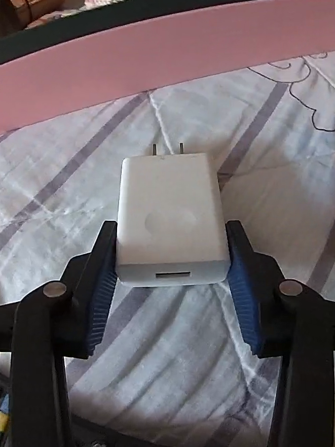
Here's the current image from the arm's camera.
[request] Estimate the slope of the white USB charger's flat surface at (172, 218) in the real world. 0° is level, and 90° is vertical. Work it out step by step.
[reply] Normal (right, down, forward): (-0.06, -0.47, -0.88)
Up: (-0.10, -0.41, -0.91)
Result: 4 deg
